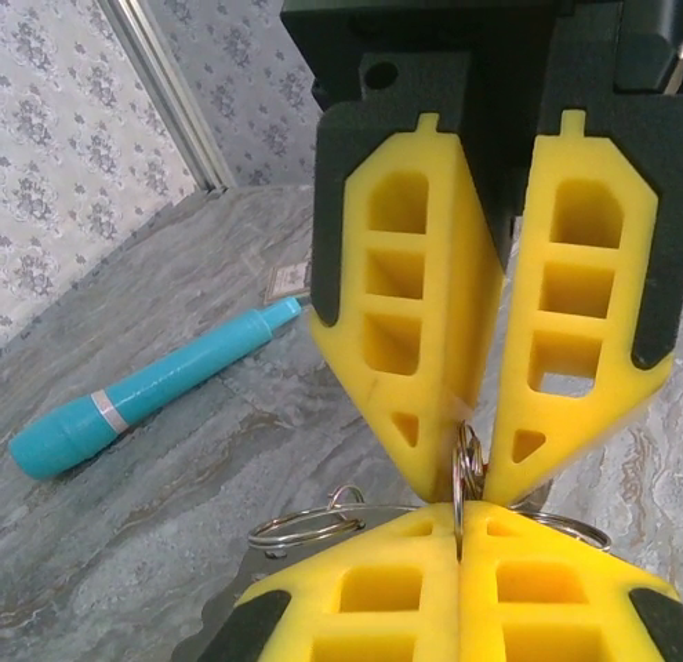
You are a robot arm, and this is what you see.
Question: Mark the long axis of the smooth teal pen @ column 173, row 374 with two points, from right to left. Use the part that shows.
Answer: column 297, row 301 and column 19, row 465

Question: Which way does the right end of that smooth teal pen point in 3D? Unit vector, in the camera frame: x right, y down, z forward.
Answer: (0.79, -0.52, 0.32)

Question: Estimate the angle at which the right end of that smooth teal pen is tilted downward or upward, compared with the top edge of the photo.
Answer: up by 31°

